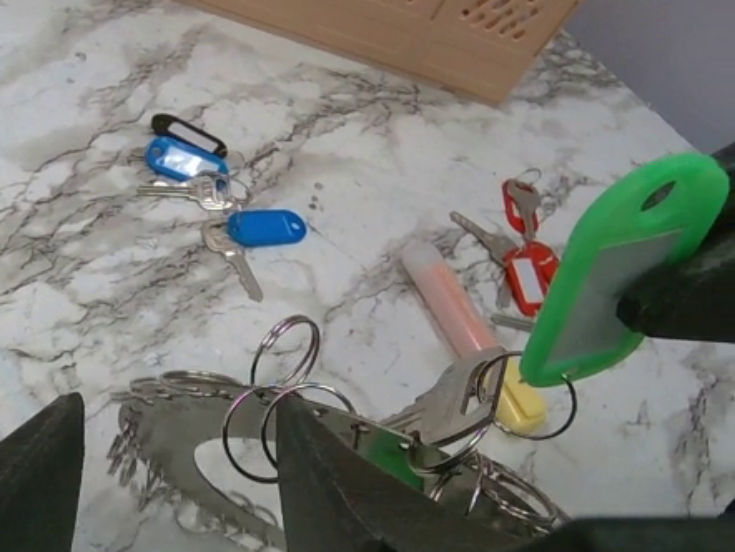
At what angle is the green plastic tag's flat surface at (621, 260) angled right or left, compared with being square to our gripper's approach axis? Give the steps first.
Normal (right, down, forward): [0.41, 0.65, -0.63]
Fingers: [-0.16, -0.71, 0.68]
Result: 15 degrees right
